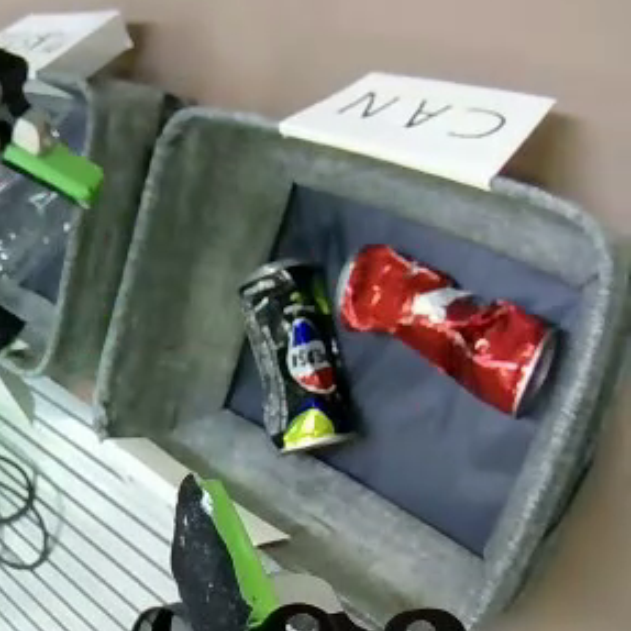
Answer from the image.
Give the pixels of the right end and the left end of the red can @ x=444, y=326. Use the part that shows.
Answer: x=543, y=382 and x=343, y=272
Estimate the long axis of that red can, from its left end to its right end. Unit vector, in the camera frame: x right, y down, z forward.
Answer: x=0.75, y=0.40, z=-0.52
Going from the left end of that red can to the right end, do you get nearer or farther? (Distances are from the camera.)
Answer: Nearer.
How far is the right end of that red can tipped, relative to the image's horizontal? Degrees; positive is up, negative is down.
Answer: -29
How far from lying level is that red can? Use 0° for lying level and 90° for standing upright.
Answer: 4°.
